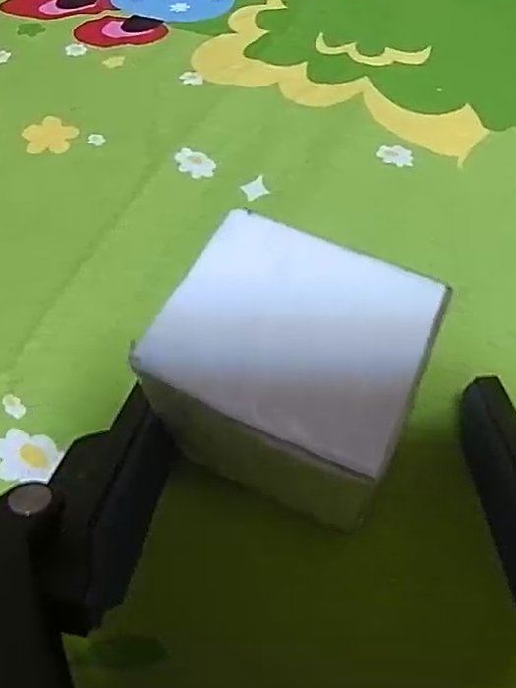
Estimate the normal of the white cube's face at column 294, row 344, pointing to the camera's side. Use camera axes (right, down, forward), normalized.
x=-0.08, y=-0.37, z=-0.92

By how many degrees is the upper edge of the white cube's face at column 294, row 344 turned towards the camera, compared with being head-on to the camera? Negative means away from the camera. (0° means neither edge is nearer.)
-22

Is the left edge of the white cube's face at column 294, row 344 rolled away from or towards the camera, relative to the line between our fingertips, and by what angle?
Towards by 1°.

